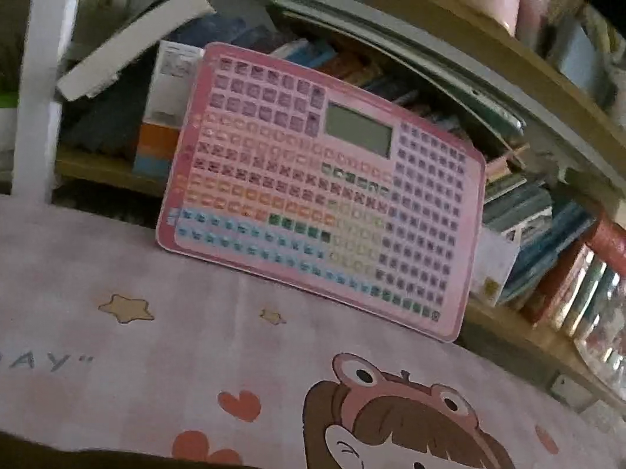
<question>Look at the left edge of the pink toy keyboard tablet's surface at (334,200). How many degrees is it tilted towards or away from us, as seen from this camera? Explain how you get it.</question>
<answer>Normal (right, down, forward): (0.31, -0.11, -0.94)
Result: 21 degrees towards us.</answer>
